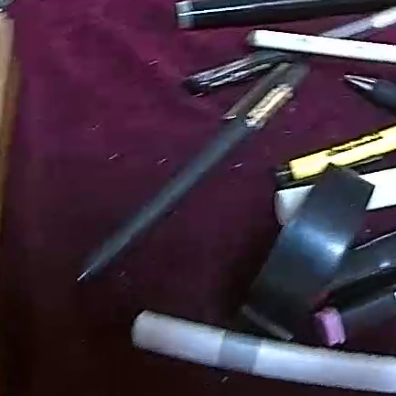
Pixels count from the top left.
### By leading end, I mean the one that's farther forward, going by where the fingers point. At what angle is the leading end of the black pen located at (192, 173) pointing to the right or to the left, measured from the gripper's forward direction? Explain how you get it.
Ends: right (303, 62); left (78, 280)
Axis, left to right (right, down, forward): x=0.65, y=-0.66, z=0.37
Fingers: x=0.02, y=-0.54, z=0.84
Result: 43° right.

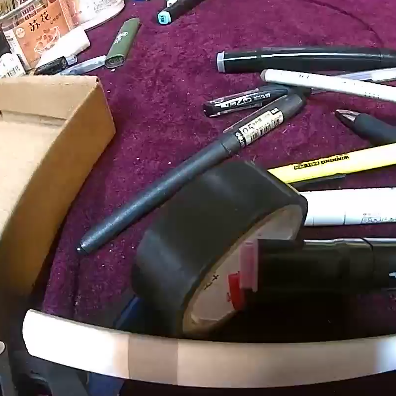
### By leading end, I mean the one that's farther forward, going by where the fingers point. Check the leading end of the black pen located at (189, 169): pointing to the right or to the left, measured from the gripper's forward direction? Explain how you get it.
Ends: right (306, 93); left (80, 253)
Axis, left to right (right, down, forward): x=0.81, y=-0.58, z=0.10
Fingers: x=0.28, y=-0.31, z=0.91
Result: Right.

